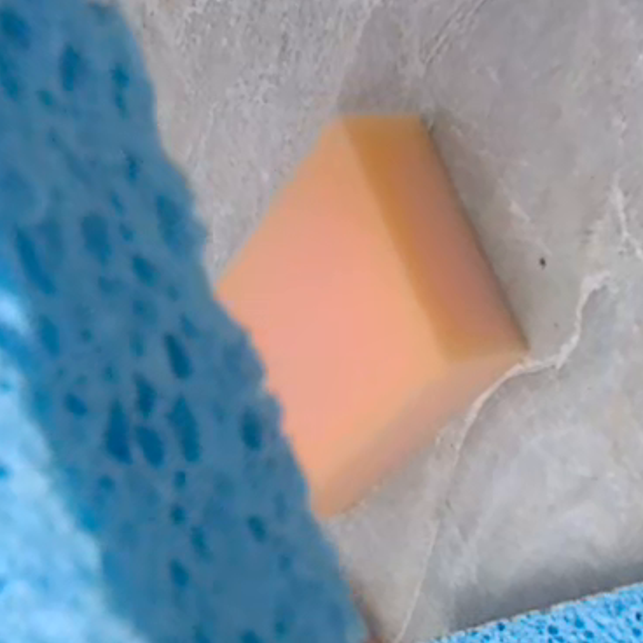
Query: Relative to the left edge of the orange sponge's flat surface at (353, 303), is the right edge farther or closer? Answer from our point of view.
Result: closer
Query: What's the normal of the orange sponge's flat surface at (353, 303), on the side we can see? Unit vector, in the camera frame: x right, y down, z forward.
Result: x=-0.80, y=0.10, z=-0.60
